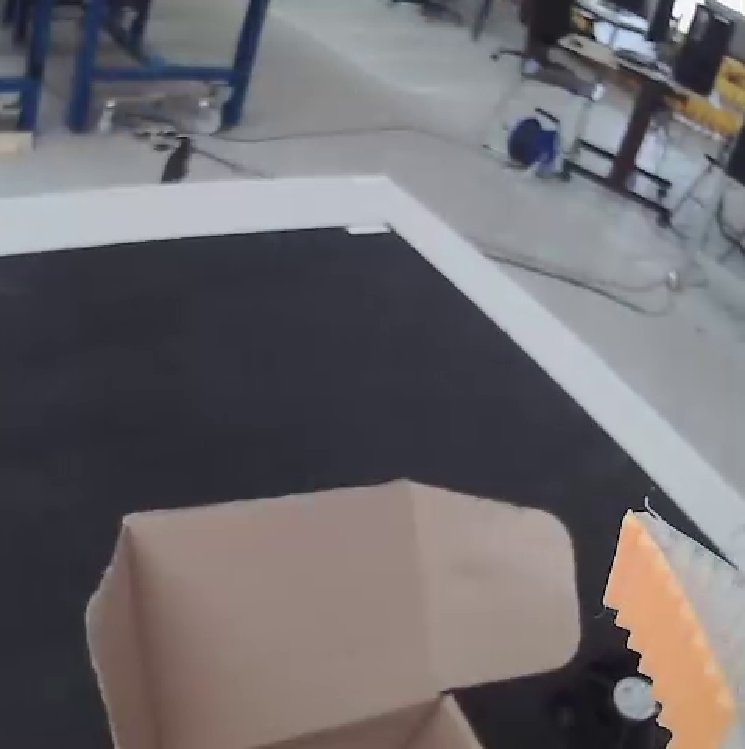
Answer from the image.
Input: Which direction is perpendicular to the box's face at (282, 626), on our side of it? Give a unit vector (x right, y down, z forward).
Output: [0.48, -0.19, -0.86]
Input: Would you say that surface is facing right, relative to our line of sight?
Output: Yes.
